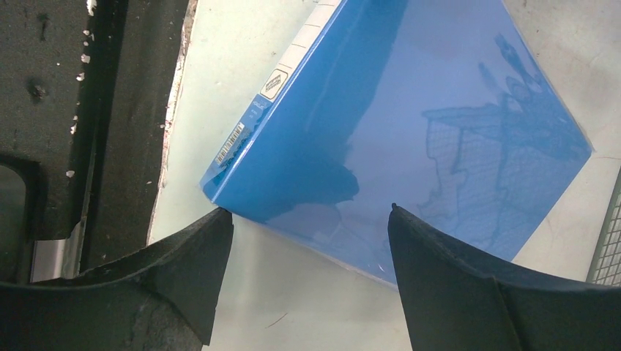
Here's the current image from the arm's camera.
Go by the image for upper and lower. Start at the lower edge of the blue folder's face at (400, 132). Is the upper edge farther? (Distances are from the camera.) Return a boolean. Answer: False
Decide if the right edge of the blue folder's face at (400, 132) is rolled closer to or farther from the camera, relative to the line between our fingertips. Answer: Farther from the camera
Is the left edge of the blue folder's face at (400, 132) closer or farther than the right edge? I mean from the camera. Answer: Closer
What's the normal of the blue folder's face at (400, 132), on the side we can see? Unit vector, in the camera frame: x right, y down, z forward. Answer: [0.38, 0.30, -0.88]
